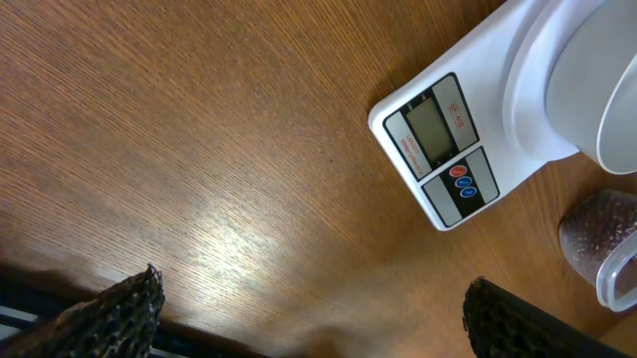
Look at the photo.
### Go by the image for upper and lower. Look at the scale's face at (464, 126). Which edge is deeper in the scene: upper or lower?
the lower edge

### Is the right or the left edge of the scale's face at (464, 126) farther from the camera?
the right edge

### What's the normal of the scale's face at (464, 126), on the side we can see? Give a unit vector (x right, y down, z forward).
(0.26, 0.55, -0.80)

